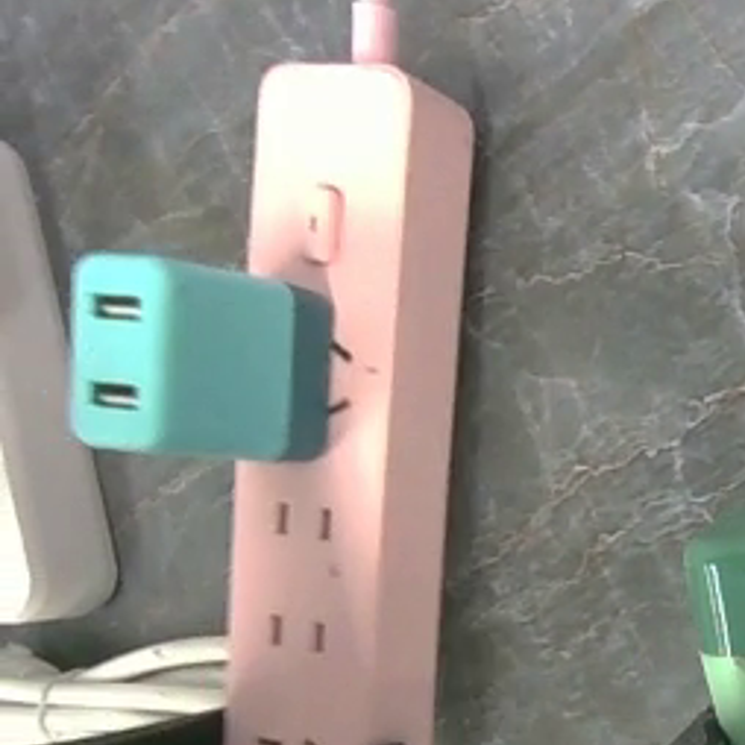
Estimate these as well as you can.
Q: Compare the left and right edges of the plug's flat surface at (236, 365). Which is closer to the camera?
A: left
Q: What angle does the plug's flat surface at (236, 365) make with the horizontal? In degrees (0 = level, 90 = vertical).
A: 80 degrees
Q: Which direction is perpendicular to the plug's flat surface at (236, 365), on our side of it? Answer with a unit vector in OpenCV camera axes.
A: x=0.56, y=0.03, z=-0.83
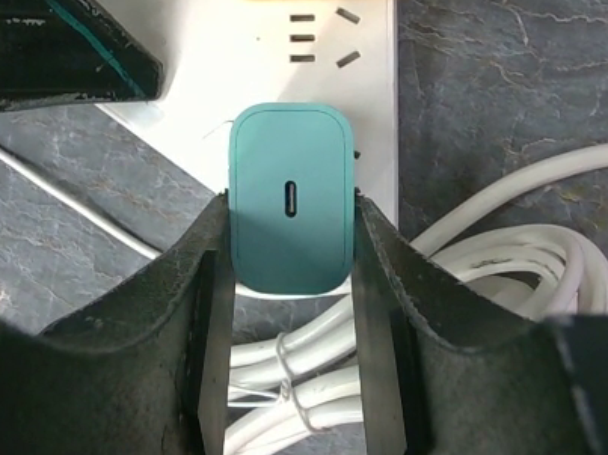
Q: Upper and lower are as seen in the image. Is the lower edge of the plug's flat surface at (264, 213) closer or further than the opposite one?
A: further
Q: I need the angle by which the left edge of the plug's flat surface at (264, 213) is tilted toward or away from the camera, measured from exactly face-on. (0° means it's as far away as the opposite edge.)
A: 6 degrees away
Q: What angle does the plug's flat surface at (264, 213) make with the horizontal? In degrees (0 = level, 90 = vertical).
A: 16 degrees
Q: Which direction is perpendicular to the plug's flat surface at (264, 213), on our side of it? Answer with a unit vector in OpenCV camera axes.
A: x=-0.04, y=0.20, z=-0.98
